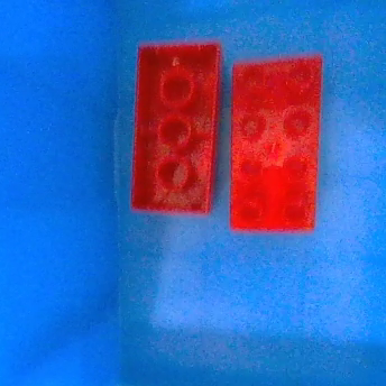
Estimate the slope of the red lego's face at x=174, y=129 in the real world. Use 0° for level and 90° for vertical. 3°
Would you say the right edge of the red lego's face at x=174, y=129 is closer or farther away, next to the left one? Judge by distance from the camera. closer
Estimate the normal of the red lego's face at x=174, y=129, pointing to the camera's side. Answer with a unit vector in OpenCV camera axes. x=-0.16, y=-0.03, z=-0.99
